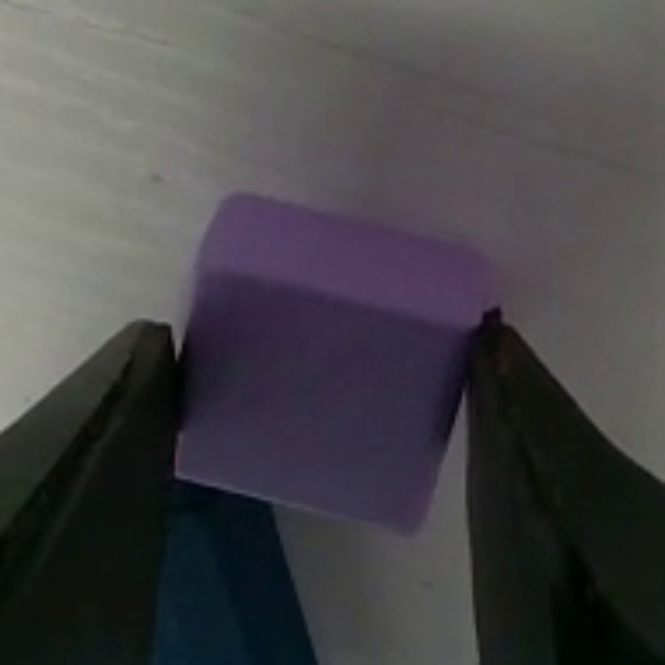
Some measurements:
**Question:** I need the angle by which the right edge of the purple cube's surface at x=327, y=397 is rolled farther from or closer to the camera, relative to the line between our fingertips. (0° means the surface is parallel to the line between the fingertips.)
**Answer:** 6 degrees closer

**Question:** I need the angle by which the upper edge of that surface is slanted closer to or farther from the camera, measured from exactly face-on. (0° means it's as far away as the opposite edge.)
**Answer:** 33 degrees closer

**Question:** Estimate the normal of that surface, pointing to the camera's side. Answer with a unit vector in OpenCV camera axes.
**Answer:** [-0.15, 0.50, -0.85]

